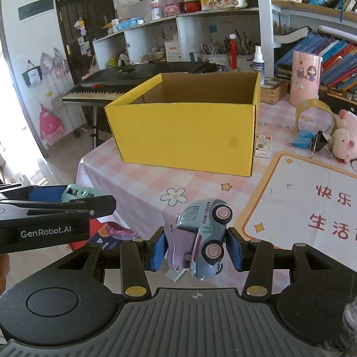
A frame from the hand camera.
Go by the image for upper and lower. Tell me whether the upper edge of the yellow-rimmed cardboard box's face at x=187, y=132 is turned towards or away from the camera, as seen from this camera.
towards the camera
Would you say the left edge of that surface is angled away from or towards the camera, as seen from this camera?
away from the camera
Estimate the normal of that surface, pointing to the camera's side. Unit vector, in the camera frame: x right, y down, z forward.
x=-0.35, y=0.66, z=-0.66
